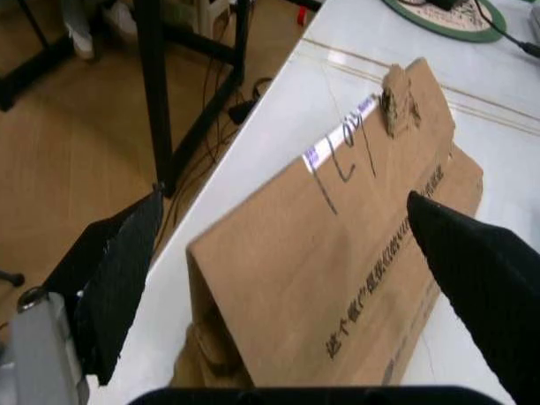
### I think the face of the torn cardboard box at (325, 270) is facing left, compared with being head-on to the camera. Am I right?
no

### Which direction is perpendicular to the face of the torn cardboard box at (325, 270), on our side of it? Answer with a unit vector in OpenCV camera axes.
[0.52, -0.23, -0.82]

